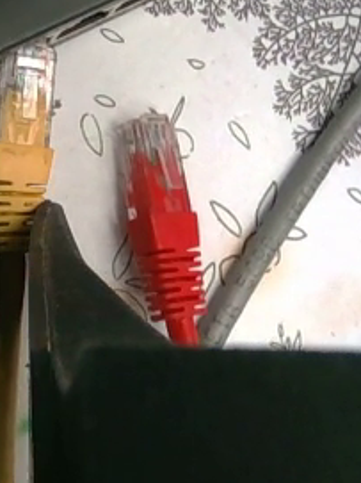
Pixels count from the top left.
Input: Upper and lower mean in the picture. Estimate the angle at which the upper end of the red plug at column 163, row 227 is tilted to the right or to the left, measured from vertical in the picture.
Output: 9° to the left
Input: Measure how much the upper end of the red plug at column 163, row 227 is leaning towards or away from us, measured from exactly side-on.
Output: 7° away from us
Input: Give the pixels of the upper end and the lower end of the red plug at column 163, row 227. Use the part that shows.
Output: column 145, row 114 and column 182, row 346
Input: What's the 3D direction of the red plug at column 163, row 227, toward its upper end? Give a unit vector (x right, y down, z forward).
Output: [-0.15, -0.98, 0.10]
